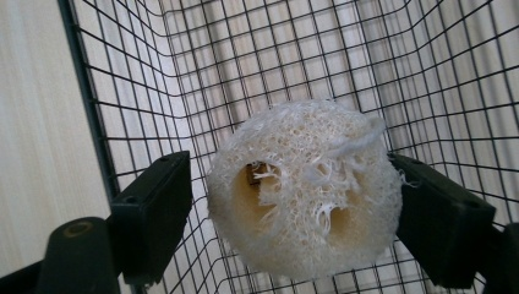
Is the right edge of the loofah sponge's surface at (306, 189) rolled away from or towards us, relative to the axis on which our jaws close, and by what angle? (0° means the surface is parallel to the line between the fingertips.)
Towards by 7°
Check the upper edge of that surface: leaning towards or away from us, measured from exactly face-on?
Towards
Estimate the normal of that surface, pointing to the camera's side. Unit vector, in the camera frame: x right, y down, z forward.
[-0.12, 0.23, -0.96]
